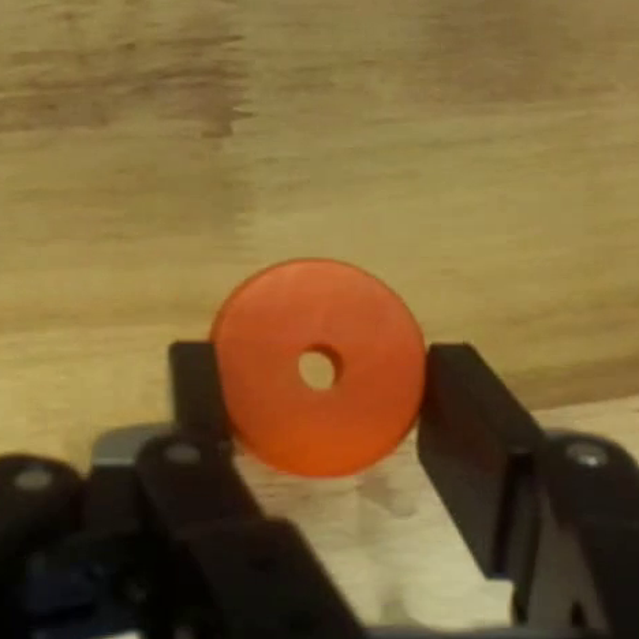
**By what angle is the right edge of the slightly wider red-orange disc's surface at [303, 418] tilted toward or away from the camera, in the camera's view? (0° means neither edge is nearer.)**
away from the camera by 8°

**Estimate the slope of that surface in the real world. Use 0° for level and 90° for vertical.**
9°

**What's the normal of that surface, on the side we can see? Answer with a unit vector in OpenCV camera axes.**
x=0.15, y=-0.15, z=-0.98

